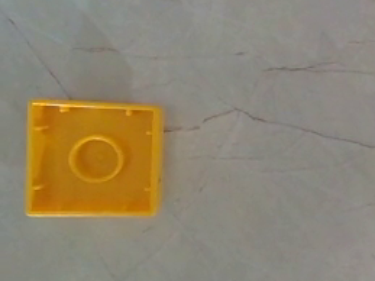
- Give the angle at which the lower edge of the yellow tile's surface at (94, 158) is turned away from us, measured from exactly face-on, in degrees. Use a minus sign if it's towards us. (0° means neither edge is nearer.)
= 6
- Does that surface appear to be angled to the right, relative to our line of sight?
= No
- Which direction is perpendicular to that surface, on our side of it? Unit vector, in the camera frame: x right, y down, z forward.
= (-0.13, 0.08, -0.99)
